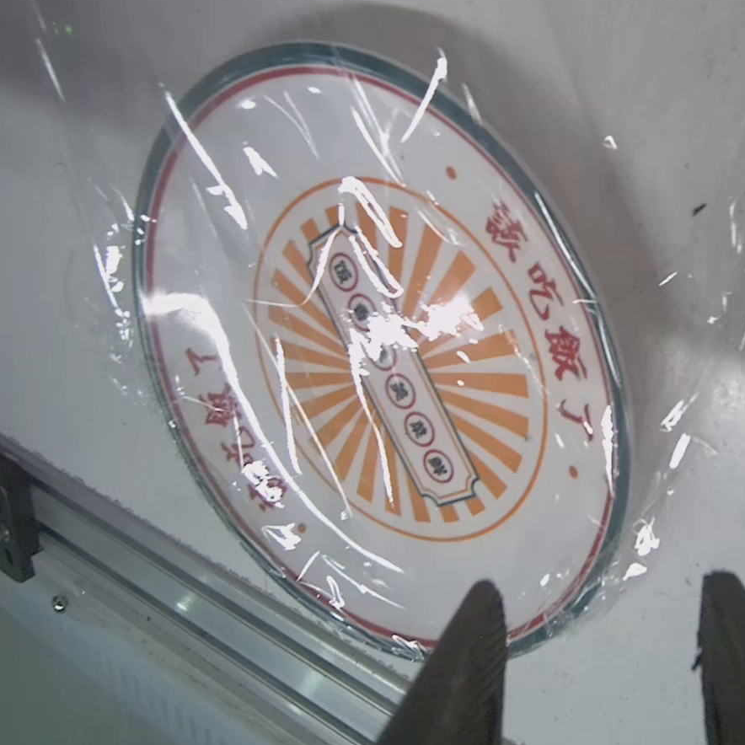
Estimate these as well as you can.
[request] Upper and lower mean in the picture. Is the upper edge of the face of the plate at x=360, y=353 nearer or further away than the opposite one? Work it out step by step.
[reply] Normal (right, down, forward): [-0.60, 0.40, -0.69]
Result: Nearer
